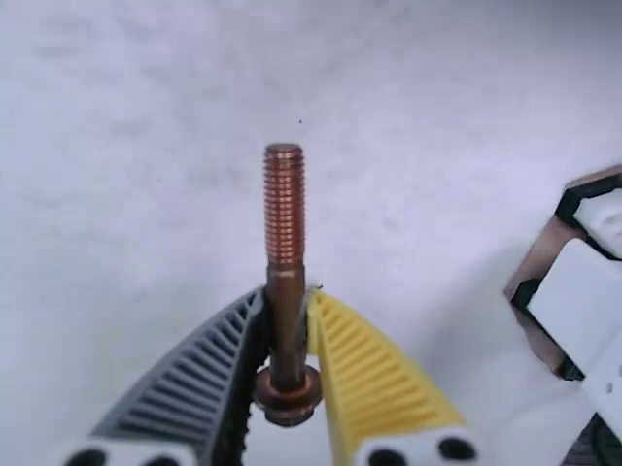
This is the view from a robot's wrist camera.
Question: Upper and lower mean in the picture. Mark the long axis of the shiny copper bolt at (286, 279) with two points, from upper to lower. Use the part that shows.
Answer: (284, 144) and (288, 425)

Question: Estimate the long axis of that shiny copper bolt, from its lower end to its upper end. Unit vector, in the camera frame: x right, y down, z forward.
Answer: x=0.00, y=-0.97, z=-0.26

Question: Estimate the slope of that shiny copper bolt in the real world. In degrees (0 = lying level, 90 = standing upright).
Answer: 12 degrees.

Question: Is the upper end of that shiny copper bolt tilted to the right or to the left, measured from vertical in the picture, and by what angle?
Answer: 1 degree left.

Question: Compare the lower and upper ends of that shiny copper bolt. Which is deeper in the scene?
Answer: Lower.

